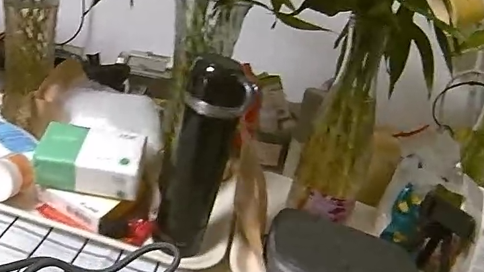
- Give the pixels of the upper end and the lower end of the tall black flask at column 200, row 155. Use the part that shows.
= column 225, row 57 and column 170, row 251
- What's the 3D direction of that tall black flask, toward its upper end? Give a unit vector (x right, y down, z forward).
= x=0.29, y=-0.87, z=-0.40
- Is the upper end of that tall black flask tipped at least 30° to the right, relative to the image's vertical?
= no
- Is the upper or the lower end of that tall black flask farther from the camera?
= lower
